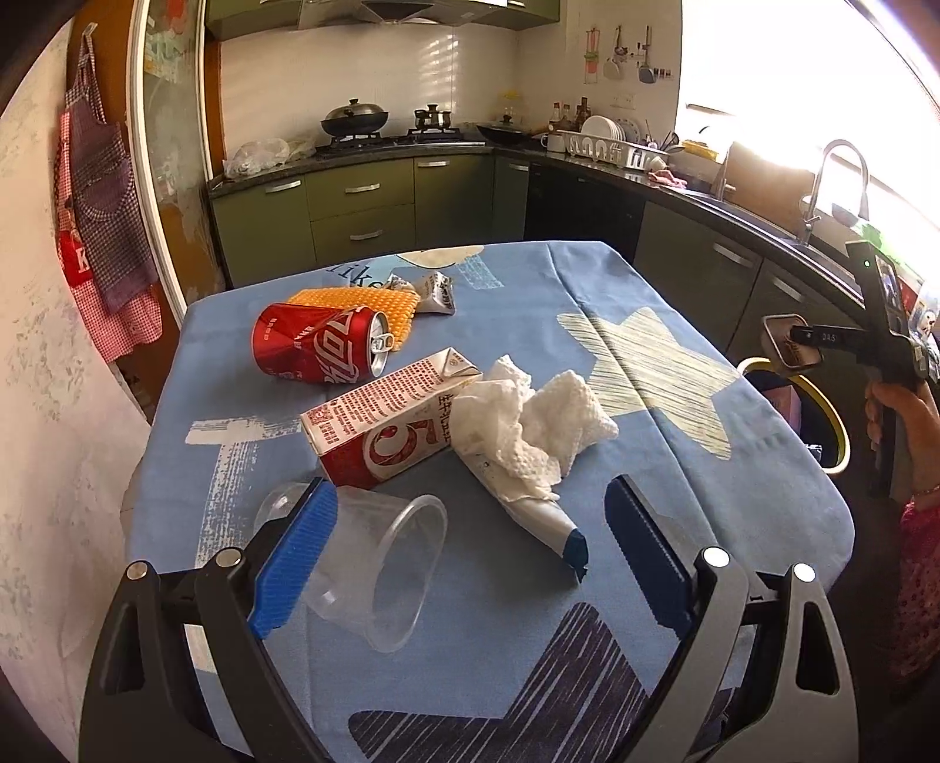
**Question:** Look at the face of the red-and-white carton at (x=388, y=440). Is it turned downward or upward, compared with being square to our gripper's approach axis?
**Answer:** Down.

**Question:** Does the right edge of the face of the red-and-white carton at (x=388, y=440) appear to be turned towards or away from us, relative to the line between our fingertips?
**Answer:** Away.

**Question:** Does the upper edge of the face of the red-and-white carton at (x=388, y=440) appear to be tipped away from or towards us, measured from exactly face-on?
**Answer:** Towards.

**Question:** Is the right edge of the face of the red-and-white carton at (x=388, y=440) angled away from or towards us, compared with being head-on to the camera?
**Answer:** Away.

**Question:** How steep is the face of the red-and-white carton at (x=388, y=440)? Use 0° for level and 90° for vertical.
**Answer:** 87°.

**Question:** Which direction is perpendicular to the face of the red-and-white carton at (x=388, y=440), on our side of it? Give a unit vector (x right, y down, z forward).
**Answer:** (0.62, 0.50, -0.60)

